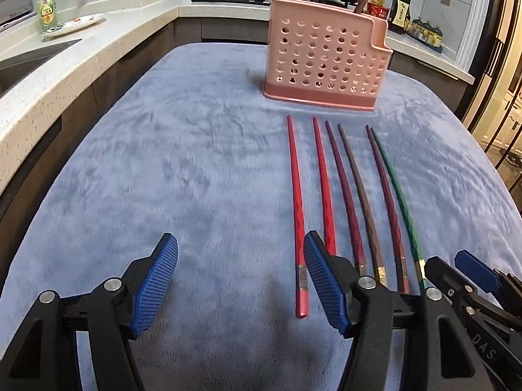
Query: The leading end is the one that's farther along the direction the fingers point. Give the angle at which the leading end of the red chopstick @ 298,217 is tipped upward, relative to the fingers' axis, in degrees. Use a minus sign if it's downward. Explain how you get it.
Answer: Ends: upper 289,115; lower 301,318
Axis, lower to upper (right, down, forward): (0.04, -0.77, 0.63)
Fingers: (-0.10, -0.36, 0.93)
Result: 30
